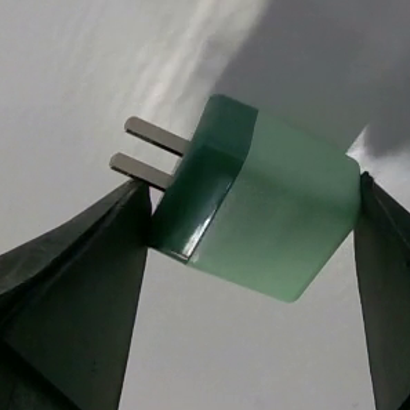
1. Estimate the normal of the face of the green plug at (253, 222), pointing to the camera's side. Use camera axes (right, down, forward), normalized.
[-0.15, 0.57, -0.81]
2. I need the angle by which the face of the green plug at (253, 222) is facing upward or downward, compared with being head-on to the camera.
Down by 37 degrees
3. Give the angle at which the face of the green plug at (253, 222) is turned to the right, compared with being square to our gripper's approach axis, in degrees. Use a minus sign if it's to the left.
-2
